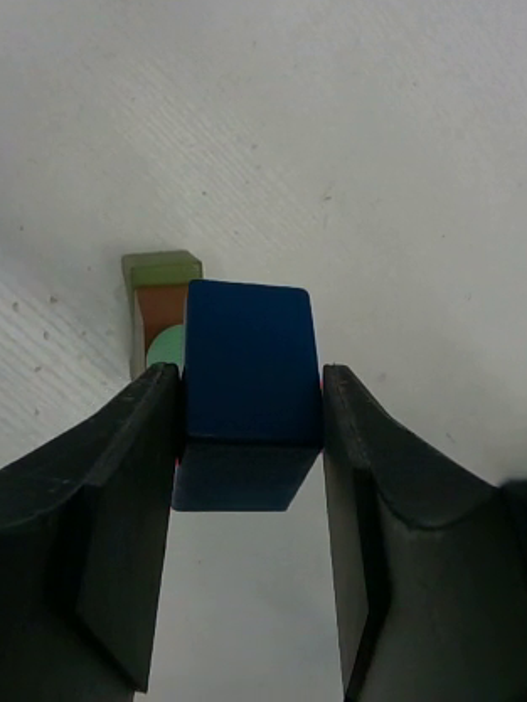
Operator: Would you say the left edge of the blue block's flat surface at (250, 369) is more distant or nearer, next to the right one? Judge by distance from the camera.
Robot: Nearer
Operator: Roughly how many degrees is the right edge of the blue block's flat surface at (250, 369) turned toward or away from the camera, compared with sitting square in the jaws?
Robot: 9° away from the camera
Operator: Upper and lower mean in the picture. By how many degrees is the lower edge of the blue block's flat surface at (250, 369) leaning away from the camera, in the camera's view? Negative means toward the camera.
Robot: -30
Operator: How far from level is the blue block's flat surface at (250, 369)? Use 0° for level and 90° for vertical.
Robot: 49°
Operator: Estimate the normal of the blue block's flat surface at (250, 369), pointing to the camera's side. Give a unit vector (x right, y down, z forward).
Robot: (0.15, -0.51, -0.84)
